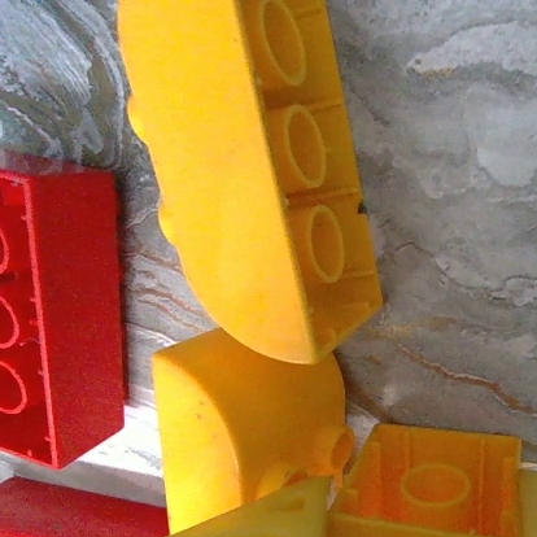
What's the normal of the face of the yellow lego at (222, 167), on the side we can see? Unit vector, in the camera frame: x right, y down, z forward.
x=-0.49, y=0.21, z=-0.85
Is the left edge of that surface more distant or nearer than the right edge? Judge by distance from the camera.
More distant.
